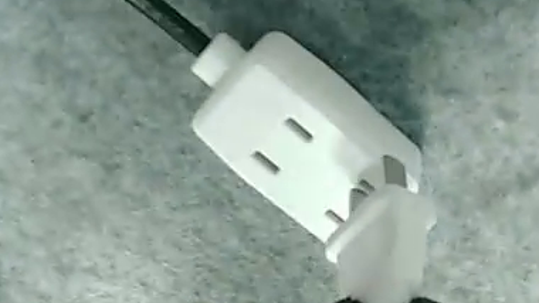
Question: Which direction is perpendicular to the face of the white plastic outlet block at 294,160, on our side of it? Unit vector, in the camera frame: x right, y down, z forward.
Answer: [-0.29, 0.44, -0.85]

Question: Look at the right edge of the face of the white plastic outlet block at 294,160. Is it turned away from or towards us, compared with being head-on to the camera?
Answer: towards

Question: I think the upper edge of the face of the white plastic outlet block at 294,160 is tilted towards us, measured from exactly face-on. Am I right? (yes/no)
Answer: yes

